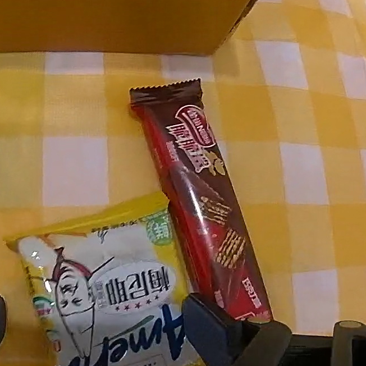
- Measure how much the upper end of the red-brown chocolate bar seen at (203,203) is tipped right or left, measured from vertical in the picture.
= Left by 19°
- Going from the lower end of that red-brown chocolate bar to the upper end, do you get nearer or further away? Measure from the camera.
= Further away
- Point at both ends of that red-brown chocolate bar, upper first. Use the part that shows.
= (156,79) and (243,329)
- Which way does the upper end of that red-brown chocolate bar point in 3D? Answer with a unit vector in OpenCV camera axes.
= (-0.32, -0.92, 0.21)
